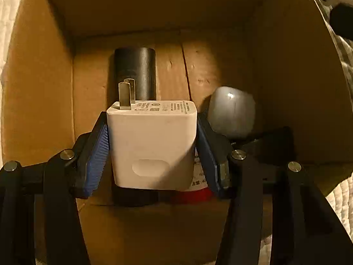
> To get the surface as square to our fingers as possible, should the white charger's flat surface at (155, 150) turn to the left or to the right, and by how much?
Turn it 3 deg right
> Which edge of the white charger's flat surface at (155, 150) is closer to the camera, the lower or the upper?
Upper
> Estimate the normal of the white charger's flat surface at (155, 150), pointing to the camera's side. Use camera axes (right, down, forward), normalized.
(0.08, 0.37, -0.93)
